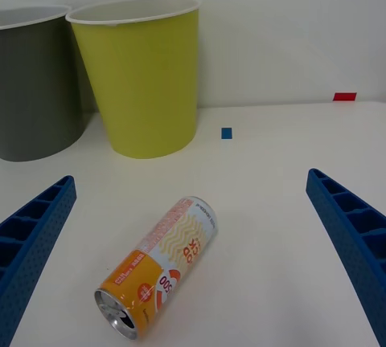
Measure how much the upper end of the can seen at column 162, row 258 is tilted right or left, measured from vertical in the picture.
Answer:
right by 37 degrees
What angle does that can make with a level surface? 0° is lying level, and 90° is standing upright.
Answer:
2 degrees
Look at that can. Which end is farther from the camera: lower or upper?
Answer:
upper
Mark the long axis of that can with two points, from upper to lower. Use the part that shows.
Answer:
column 204, row 202 and column 112, row 326
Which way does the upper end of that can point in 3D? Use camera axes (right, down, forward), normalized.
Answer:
[0.52, -0.58, 0.63]
